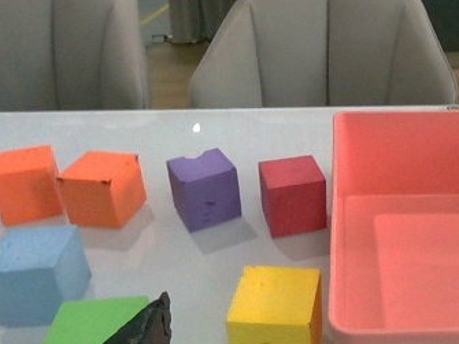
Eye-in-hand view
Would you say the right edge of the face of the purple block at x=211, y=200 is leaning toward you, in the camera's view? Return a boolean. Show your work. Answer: Normal (right, down, forward): [0.36, 0.44, -0.83]
Result: false
